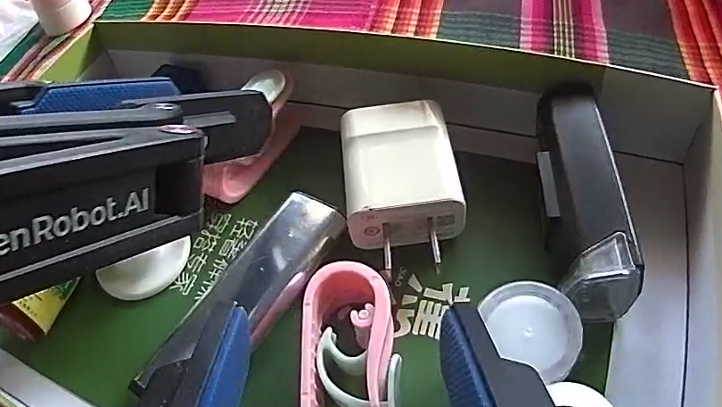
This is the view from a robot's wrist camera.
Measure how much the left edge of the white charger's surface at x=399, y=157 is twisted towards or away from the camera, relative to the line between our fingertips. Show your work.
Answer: Normal (right, down, forward): x=-0.08, y=-0.58, z=-0.81
Line between the fingertips: x=1.00, y=0.00, z=0.04
Result: away by 7°
